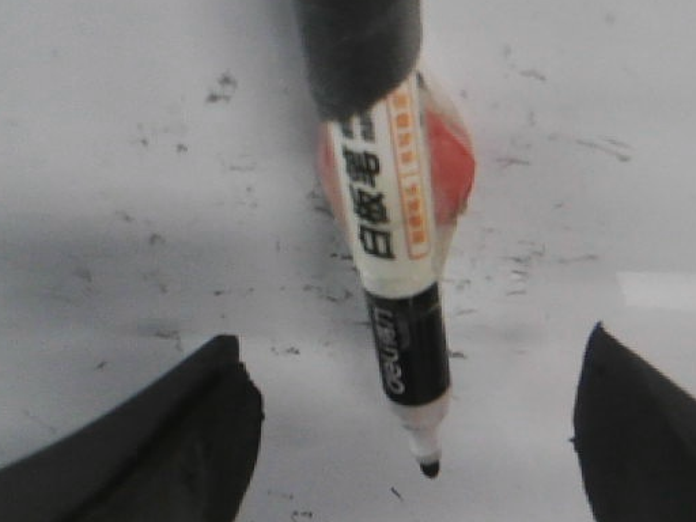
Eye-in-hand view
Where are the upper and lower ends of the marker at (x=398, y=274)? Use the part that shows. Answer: (x=369, y=79) and (x=427, y=477)
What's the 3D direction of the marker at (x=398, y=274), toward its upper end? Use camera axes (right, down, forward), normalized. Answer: (-0.16, -0.82, -0.55)
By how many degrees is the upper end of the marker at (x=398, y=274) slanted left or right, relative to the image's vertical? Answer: Left by 8°
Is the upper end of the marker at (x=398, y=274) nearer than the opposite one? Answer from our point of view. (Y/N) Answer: Y
